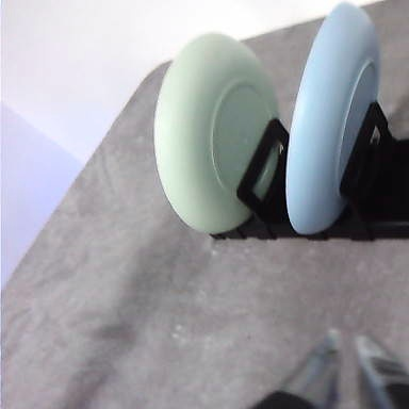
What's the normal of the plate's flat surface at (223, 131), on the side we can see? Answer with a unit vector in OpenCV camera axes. [0.79, 0.08, -0.61]
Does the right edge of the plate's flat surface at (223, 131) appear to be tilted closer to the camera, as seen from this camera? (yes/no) no
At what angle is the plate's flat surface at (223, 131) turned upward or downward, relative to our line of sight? 2° downward
